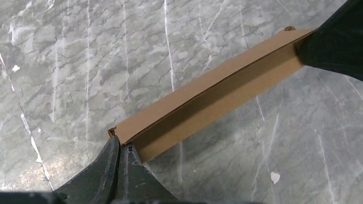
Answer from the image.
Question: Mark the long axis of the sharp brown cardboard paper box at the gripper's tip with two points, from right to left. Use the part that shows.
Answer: x=315, y=35 and x=120, y=153

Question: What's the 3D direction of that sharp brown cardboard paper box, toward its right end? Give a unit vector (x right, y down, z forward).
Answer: [0.82, -0.49, 0.30]

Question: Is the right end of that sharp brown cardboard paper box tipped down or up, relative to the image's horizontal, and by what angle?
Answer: Up by 31°.

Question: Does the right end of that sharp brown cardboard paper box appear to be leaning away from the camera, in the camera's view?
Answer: Yes.

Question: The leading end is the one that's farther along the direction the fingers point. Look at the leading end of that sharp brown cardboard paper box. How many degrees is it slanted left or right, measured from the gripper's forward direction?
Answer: Right by 60°.

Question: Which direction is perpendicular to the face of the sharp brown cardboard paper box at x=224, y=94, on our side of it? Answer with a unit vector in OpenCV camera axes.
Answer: [0.42, 0.19, -0.89]

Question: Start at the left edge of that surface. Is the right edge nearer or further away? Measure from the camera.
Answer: Further away.

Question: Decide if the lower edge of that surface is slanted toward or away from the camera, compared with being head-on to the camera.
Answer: Away.

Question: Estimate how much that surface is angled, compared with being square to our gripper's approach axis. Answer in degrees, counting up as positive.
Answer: 37

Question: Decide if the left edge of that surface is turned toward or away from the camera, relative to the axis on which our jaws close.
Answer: Toward.

